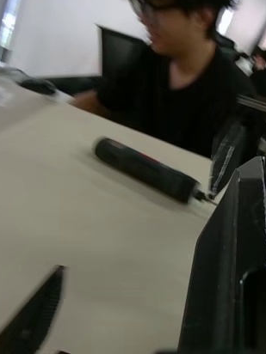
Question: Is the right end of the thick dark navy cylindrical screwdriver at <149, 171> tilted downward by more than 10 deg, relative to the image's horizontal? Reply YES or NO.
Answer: YES

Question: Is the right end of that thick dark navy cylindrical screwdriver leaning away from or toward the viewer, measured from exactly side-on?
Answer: Toward

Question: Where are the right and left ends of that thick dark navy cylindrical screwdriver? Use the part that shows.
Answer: <199, 195> and <96, 144>

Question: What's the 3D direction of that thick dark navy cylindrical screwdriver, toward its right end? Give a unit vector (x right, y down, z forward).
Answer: x=0.83, y=0.44, z=-0.34

